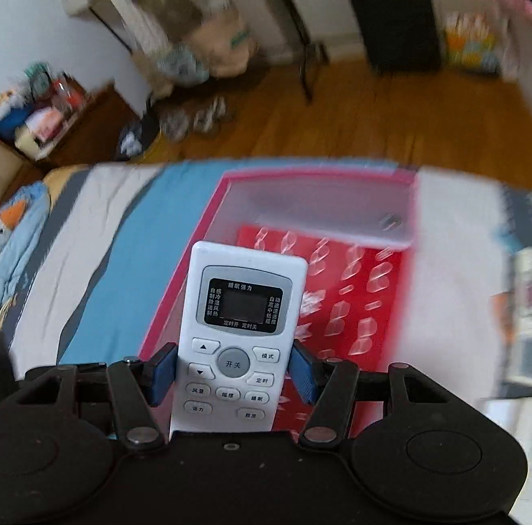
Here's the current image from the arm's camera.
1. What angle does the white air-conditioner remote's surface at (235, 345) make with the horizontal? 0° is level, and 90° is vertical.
39 degrees.
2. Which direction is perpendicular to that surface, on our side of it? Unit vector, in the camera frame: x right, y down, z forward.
x=0.04, y=0.00, z=-1.00
